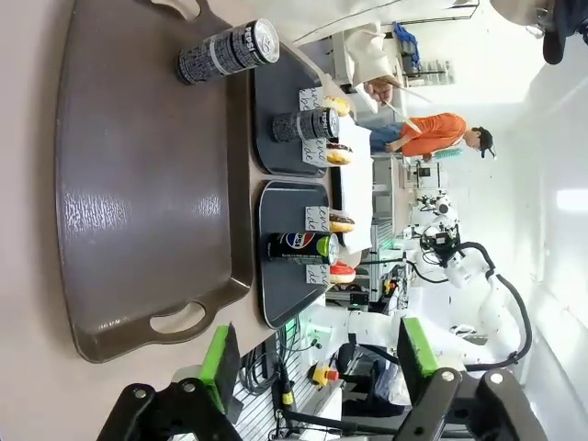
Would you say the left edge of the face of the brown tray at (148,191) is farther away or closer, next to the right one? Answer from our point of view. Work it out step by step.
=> Normal (right, down, forward): [0.91, -0.01, -0.42]
Result: closer
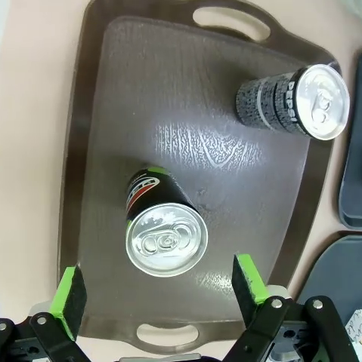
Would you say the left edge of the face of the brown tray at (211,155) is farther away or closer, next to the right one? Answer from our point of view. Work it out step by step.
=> Normal (right, down, forward): [0.20, 0.26, -0.94]
Result: closer
